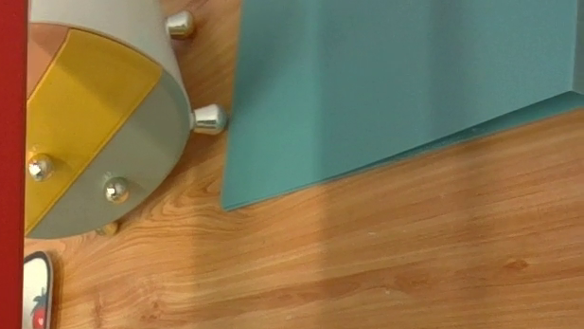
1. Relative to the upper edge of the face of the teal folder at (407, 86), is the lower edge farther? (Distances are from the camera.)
no
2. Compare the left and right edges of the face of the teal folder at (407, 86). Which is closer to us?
the right edge
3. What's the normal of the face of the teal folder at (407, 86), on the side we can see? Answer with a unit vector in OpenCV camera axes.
[-0.73, -0.27, -0.63]
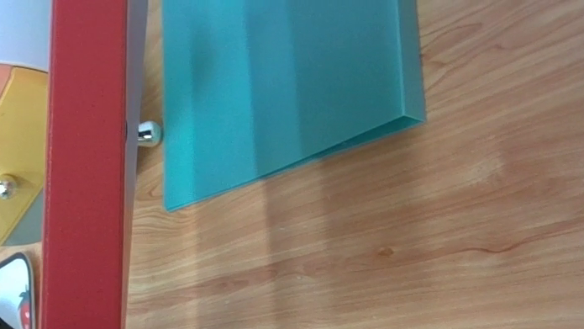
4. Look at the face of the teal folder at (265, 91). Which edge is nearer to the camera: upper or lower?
the lower edge
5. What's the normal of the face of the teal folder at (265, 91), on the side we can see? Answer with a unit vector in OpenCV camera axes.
[-0.66, -0.19, -0.72]
